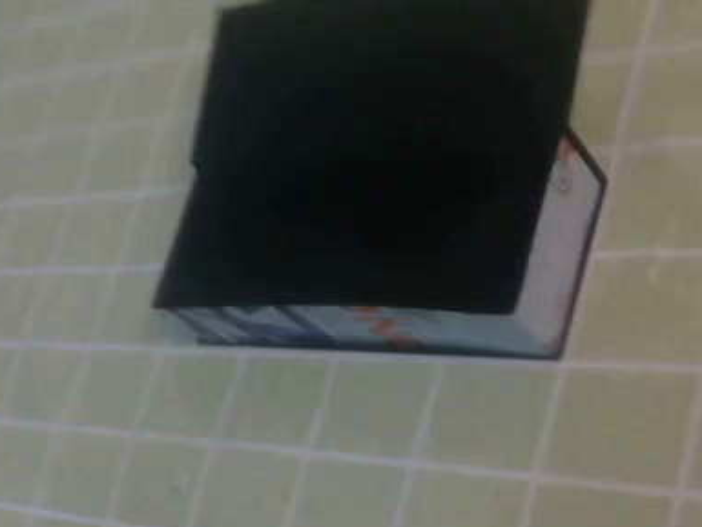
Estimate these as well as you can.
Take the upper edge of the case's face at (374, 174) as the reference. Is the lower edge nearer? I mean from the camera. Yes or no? Yes.
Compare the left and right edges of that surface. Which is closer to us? The right edge.
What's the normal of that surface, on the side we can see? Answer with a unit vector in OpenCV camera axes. x=-0.51, y=-0.39, z=-0.77
